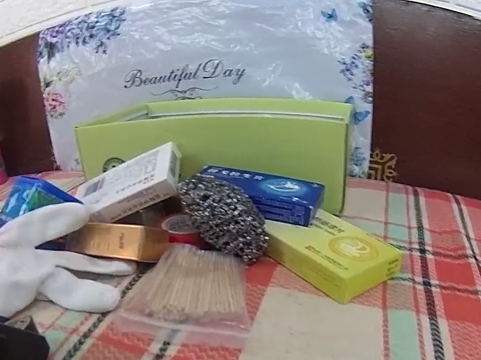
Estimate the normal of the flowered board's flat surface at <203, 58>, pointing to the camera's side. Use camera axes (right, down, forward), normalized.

x=-0.28, y=0.26, z=-0.93

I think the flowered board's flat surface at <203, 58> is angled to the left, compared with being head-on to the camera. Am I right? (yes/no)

Yes

